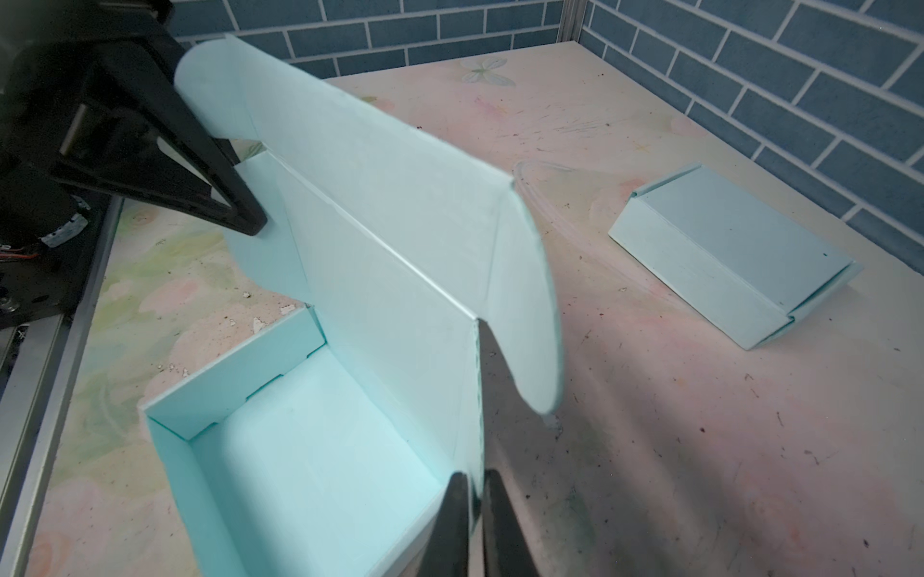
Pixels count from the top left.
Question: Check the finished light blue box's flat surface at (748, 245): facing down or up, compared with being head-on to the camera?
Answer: Up.

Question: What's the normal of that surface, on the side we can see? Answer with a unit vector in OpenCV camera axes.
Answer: (0.00, -0.61, -0.79)

